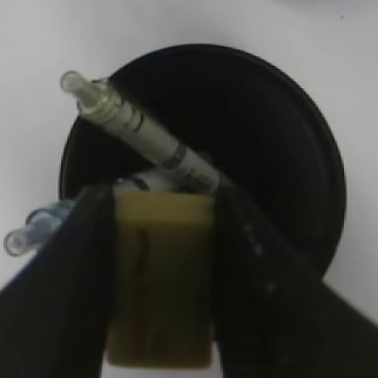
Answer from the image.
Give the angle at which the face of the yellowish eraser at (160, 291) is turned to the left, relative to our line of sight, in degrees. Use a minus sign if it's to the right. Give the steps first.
Normal (right, down, forward): [0.08, 0.24, -0.97]
Result: -2
